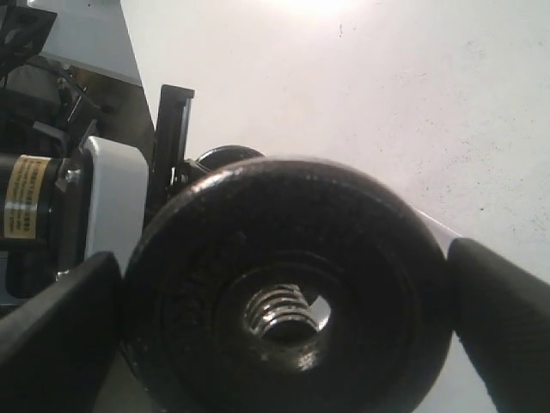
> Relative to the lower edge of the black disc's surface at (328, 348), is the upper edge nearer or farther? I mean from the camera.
Nearer.
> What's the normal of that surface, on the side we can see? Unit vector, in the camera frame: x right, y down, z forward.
[0.01, 0.18, -0.98]
